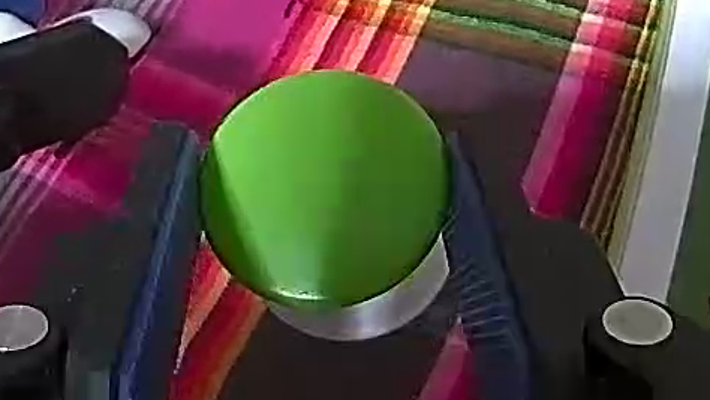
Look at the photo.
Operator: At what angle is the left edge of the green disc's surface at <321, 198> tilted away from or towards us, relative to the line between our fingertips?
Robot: away by 5 degrees
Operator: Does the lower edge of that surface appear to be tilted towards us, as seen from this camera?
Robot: yes
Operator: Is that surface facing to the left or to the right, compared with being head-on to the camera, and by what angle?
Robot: left by 4 degrees
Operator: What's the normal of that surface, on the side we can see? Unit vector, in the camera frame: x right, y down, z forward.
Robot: x=-0.04, y=-0.30, z=-0.95
